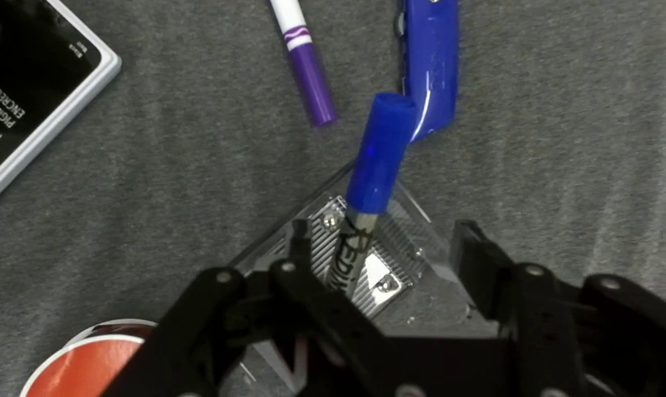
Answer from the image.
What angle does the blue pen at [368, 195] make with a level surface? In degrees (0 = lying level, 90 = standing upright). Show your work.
Ends: upper [399, 94]; lower [338, 293]
Axis, lower to upper (right, down, forward): (0.19, -0.79, -0.59)
Up: (0.15, 0.04, -0.99)
Result: 35 degrees
